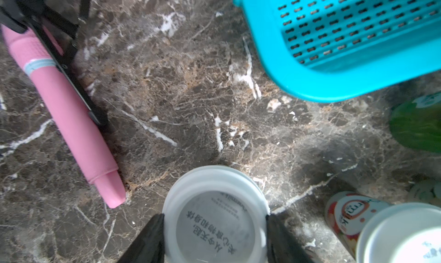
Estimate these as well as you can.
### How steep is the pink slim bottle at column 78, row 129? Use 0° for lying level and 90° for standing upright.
6 degrees

